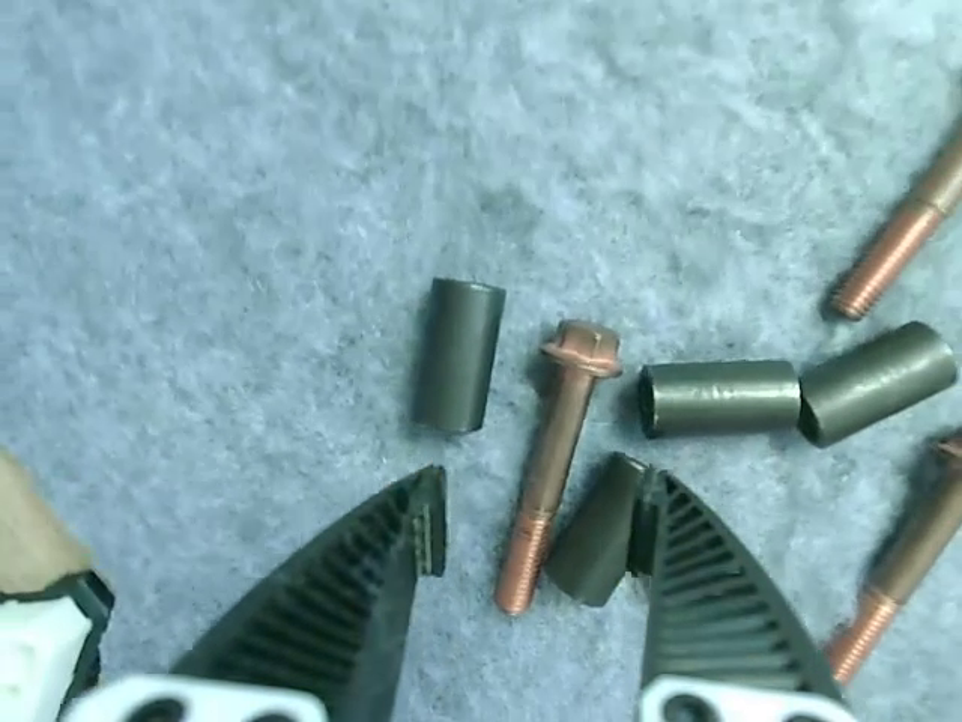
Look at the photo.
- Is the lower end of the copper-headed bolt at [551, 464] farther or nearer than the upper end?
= farther
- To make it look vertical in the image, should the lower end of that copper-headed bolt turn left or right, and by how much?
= turn it 16 deg right
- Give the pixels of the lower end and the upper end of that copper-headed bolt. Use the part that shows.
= [508, 613] and [593, 324]
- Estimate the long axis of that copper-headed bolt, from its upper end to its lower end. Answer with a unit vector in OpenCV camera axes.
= [-0.24, 0.94, 0.24]
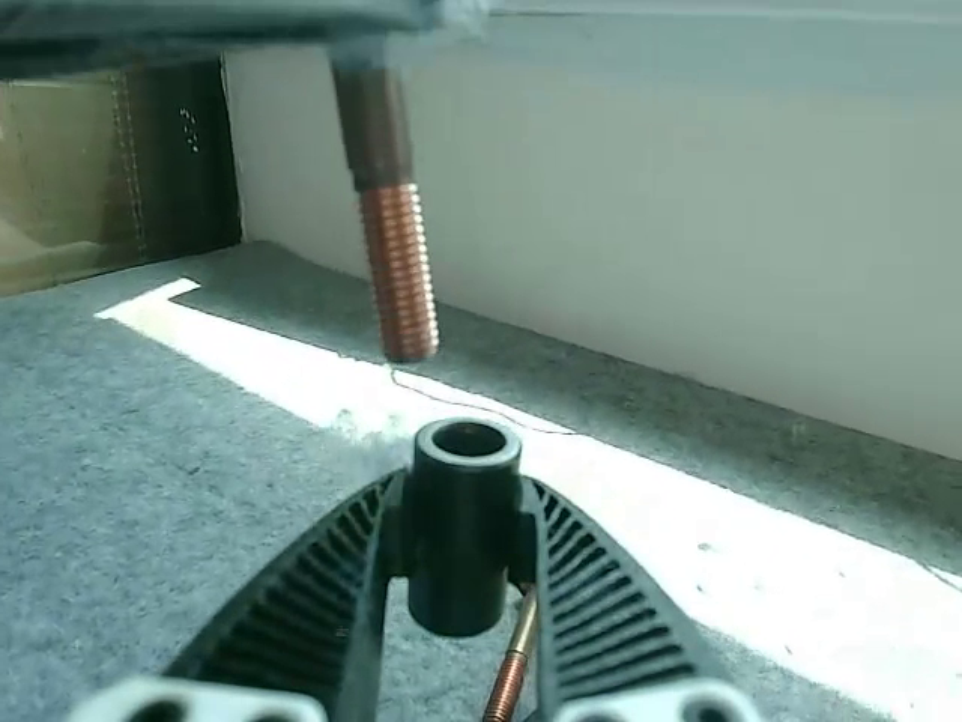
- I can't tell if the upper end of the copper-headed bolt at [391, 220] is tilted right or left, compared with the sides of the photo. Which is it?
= left
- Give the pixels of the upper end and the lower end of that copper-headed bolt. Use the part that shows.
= [367, 63] and [412, 361]
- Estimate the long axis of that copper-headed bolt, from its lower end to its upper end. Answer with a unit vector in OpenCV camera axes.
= [-0.11, -0.95, -0.30]
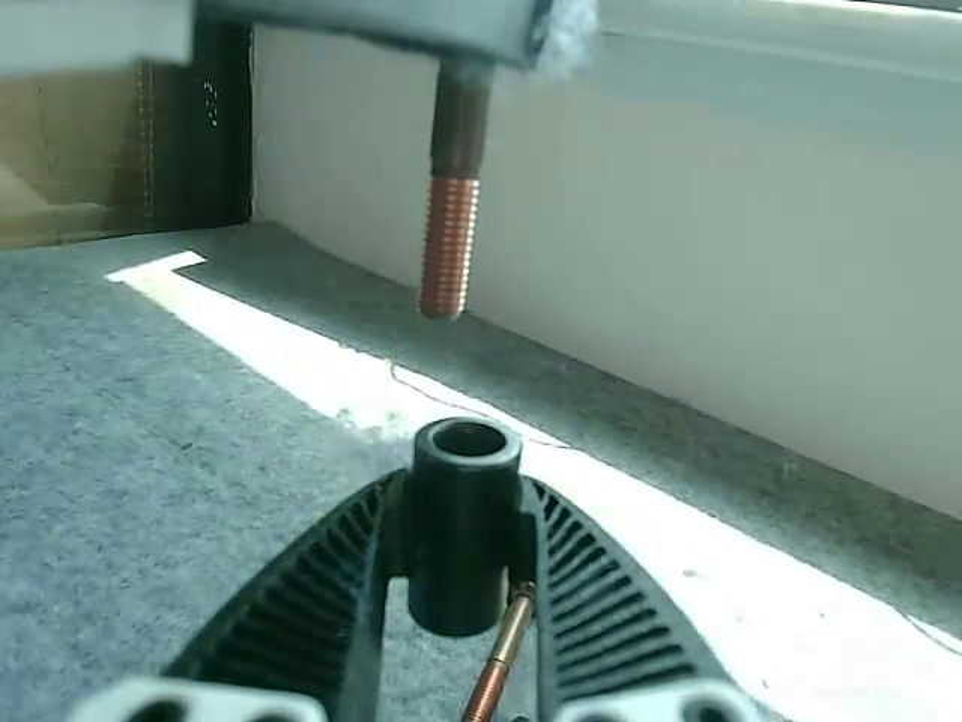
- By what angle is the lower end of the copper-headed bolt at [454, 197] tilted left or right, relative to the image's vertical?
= 7 deg left
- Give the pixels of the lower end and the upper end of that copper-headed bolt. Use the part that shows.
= [438, 318] and [470, 65]
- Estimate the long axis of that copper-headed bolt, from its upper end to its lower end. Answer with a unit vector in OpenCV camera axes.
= [-0.14, 0.94, 0.31]
